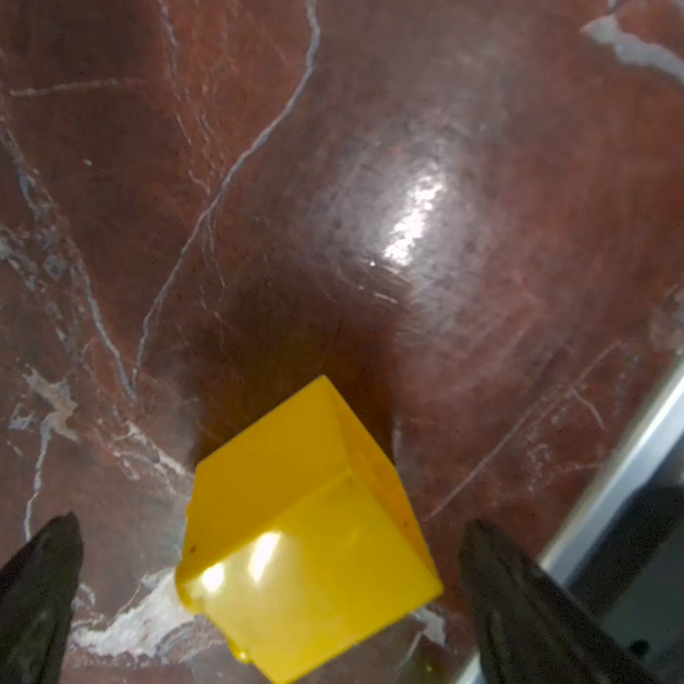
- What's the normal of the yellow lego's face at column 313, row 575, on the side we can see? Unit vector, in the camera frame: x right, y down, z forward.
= (0.16, 0.38, -0.91)
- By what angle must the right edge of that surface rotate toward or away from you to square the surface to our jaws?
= 0 degrees
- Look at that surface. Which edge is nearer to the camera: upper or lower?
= upper
